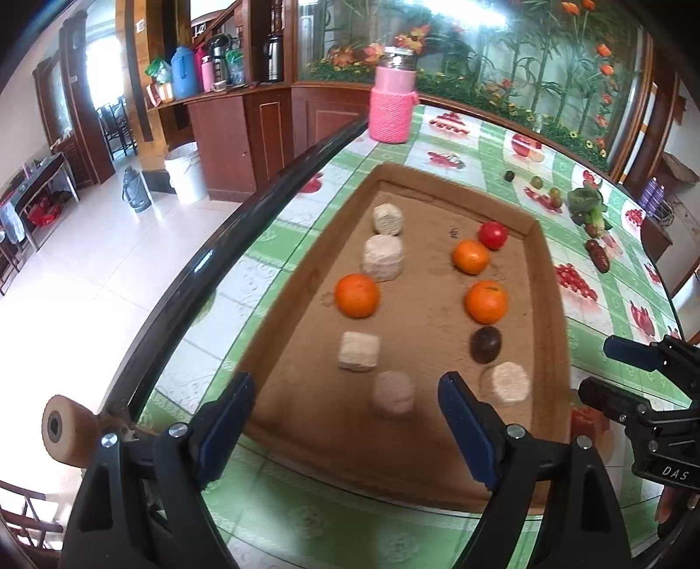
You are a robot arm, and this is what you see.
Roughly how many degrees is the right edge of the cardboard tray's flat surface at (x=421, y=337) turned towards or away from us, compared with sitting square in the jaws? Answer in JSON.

{"direction": "away", "degrees": 1}

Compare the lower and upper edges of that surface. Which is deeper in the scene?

The upper edge

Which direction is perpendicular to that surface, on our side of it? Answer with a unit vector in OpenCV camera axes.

[0.05, -0.64, -0.77]

